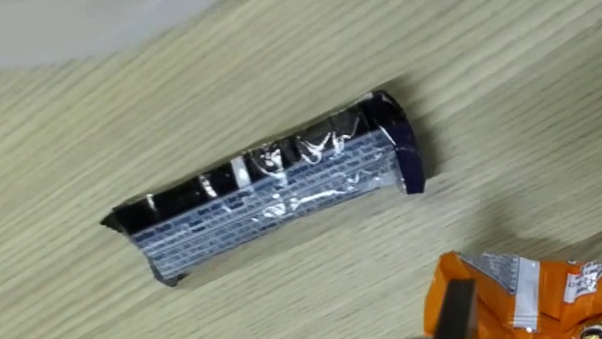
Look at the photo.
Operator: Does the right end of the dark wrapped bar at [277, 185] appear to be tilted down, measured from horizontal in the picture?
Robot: no
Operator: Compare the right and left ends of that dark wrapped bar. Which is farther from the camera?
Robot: left
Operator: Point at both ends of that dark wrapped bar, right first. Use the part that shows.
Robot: [411, 125] and [121, 257]
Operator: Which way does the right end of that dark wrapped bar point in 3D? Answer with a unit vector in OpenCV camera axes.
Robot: (0.79, -0.40, -0.47)
